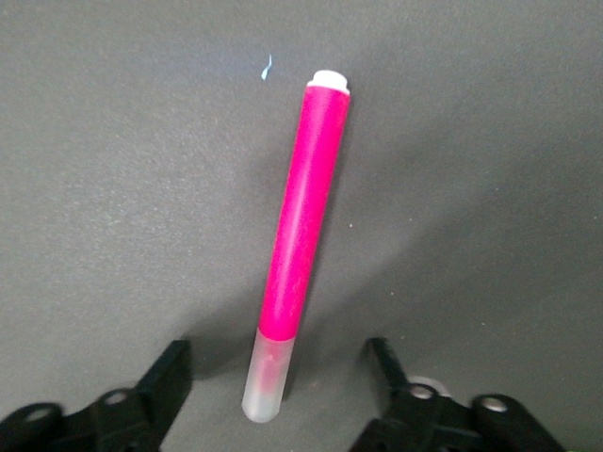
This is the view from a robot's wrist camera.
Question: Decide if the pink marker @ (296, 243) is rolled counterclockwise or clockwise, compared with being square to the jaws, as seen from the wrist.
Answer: Clockwise.

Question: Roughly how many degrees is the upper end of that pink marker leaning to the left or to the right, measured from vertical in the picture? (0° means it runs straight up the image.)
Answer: 12 deg to the right.

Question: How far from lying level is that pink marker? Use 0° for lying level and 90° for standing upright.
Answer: 1 deg.

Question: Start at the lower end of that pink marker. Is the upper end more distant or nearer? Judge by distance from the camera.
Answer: Nearer.

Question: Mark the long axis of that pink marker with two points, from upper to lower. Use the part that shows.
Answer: (331, 71) and (259, 422)

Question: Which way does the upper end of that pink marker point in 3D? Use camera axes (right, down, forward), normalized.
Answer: (0.20, -0.96, -0.17)

